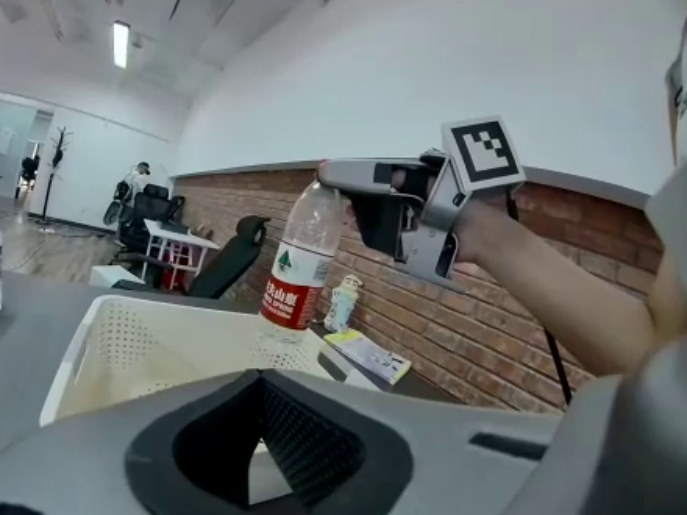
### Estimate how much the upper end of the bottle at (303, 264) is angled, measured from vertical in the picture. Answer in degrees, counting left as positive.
-19

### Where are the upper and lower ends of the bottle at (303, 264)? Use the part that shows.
(329, 184) and (274, 343)

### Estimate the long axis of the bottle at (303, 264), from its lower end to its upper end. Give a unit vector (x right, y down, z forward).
(0.33, -0.94, -0.04)

